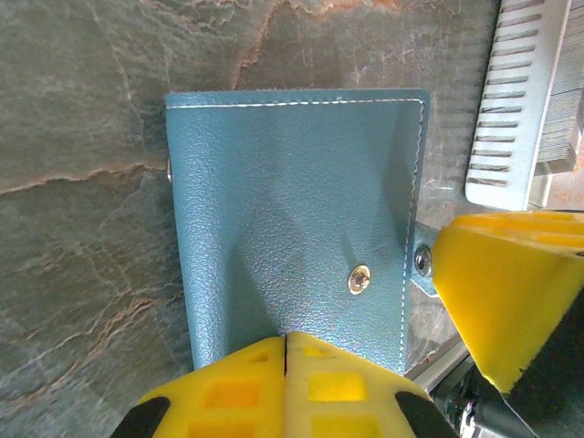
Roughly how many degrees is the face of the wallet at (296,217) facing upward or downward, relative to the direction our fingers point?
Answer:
10° upward
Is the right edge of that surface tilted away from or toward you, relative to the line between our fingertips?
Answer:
away from me
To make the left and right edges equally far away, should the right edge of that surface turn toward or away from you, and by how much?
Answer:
turn it 35° toward me
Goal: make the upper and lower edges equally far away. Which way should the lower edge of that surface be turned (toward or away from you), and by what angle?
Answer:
turn it 15° toward me
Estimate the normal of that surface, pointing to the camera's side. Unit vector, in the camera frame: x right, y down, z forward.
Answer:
x=0.55, y=0.21, z=-0.81
